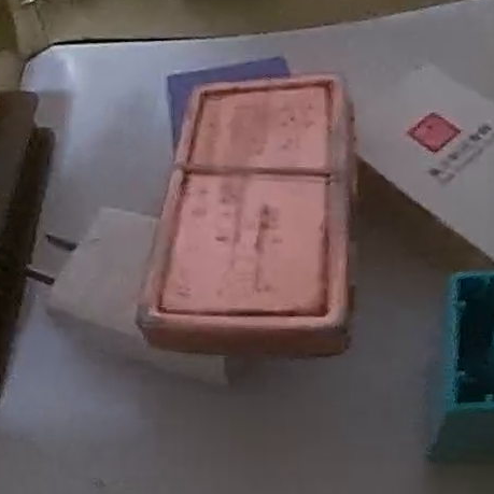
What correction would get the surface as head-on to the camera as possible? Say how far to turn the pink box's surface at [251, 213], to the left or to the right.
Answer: turn it 8° right
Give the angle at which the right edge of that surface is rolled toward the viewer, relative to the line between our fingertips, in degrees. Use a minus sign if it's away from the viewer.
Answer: 9
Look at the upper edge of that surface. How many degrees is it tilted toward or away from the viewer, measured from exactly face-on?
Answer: 33° away
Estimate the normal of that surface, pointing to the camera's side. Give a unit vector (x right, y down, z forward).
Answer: (-0.12, -0.50, -0.86)
